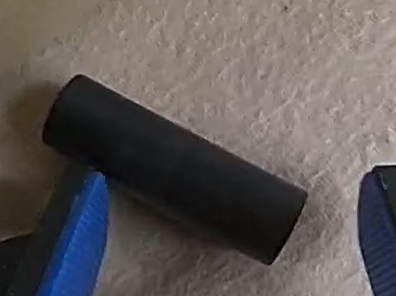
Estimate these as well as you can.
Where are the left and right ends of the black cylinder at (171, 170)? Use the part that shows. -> (51, 103) and (292, 233)
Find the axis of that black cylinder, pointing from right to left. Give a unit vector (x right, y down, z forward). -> x=-0.88, y=-0.47, z=0.04
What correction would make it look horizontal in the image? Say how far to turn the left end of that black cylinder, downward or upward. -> turn it 28° downward
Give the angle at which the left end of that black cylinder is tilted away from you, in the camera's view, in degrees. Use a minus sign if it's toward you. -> 3
